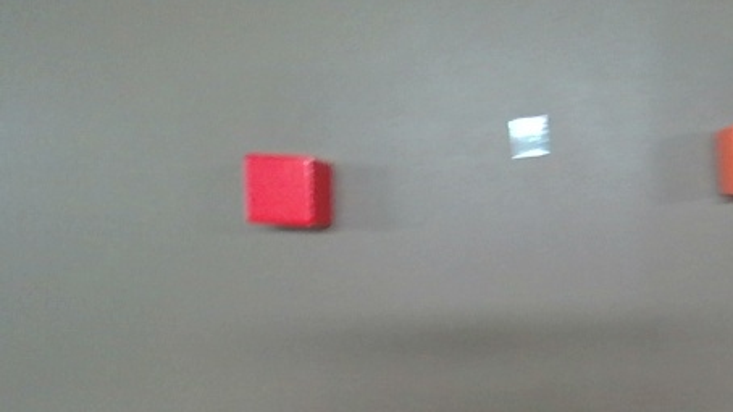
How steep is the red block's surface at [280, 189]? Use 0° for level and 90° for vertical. 1 deg
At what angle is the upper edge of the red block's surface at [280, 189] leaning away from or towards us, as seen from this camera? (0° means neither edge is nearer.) 1 deg away
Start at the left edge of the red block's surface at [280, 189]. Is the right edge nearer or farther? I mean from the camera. Nearer
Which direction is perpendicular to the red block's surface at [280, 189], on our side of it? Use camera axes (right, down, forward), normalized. (-0.21, 0.00, -0.98)
